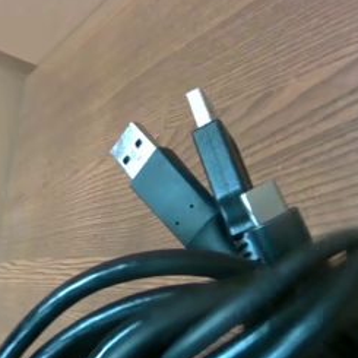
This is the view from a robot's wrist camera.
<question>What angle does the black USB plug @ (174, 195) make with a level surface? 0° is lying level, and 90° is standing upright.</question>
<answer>30 deg</answer>
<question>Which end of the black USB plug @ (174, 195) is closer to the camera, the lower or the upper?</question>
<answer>Lower</answer>
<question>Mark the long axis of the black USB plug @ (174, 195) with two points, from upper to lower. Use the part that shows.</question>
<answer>(119, 134) and (230, 257)</answer>
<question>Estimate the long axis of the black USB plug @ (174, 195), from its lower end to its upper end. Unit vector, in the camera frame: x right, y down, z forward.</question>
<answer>(-0.64, -0.70, 0.30)</answer>
